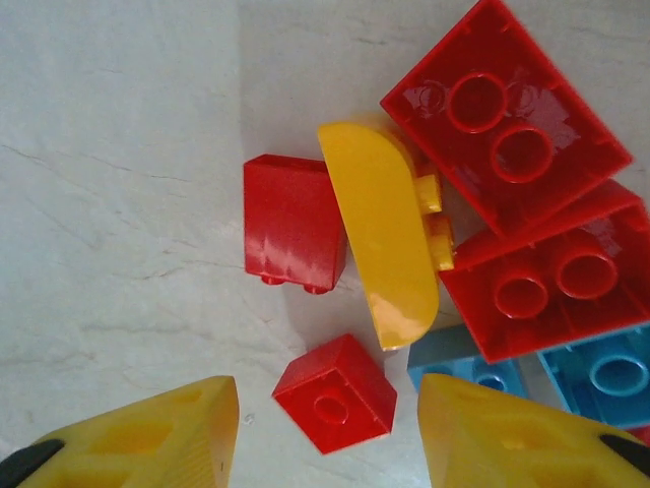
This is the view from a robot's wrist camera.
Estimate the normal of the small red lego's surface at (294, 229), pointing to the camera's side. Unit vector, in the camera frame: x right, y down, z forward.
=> (-0.30, 0.38, -0.87)
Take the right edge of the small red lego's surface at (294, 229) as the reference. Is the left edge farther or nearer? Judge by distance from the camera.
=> farther
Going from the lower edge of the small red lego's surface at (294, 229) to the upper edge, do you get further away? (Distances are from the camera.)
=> no
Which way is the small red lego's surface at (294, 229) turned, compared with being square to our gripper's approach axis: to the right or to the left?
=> to the left
